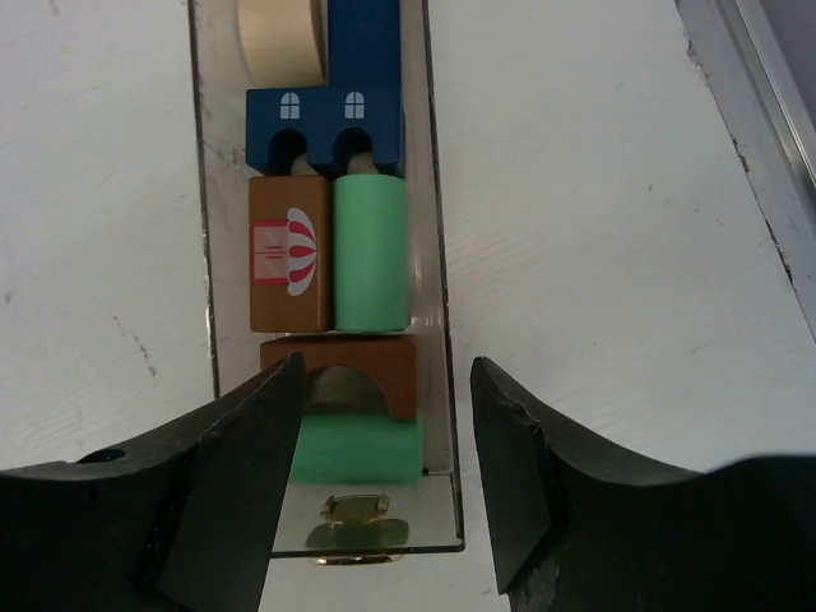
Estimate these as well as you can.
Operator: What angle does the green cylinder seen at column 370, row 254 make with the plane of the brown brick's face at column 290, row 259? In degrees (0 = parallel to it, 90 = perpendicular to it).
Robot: 0°
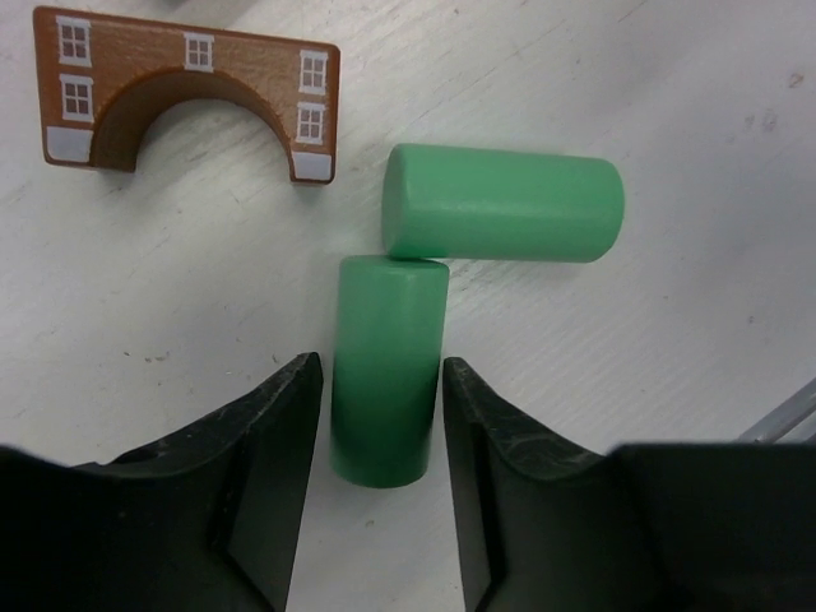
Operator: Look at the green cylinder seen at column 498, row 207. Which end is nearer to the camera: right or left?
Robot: left
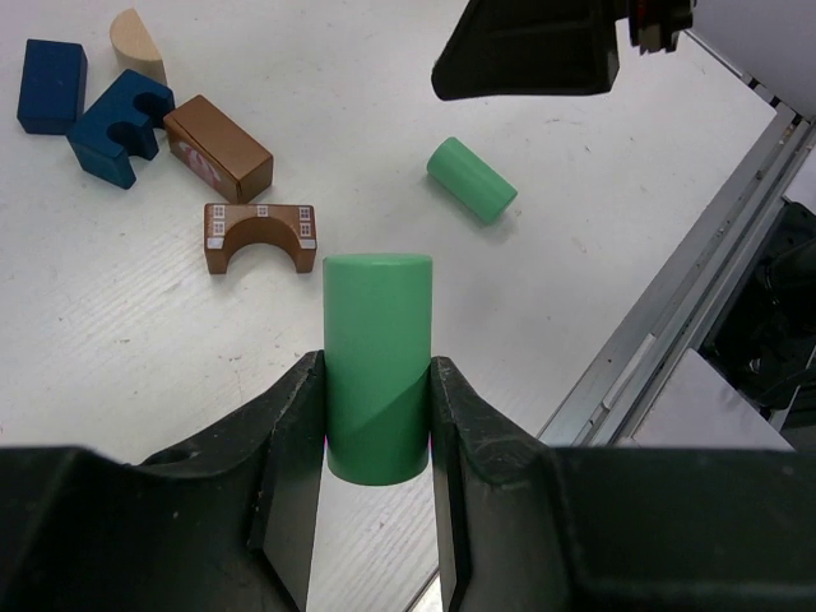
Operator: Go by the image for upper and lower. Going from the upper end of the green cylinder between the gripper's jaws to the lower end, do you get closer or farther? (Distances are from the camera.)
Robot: farther
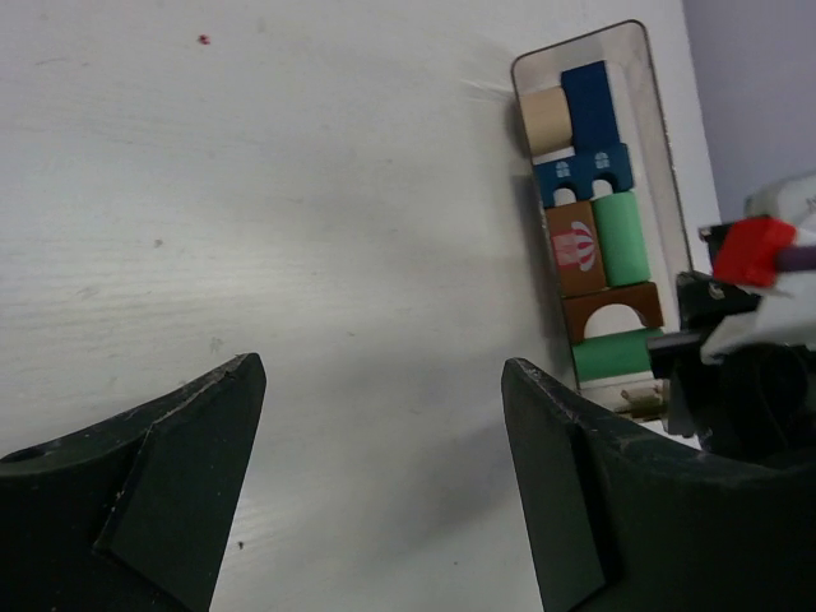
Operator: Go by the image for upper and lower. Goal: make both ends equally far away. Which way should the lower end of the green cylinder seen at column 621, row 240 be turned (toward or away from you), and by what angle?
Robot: 0°
